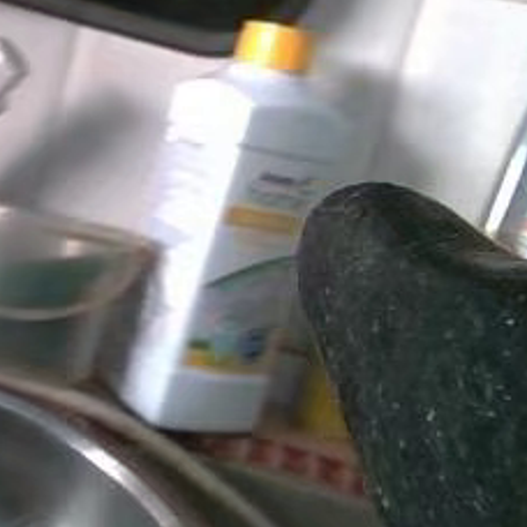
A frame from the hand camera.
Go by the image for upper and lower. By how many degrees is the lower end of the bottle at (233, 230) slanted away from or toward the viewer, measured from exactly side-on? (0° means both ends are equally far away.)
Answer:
5 deg away from the viewer
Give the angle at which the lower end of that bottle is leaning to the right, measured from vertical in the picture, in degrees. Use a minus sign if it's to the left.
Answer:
-13
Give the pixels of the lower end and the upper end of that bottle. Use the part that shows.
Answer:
(186, 435) and (278, 24)
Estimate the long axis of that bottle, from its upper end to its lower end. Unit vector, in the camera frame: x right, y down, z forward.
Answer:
[-0.22, 0.97, 0.11]
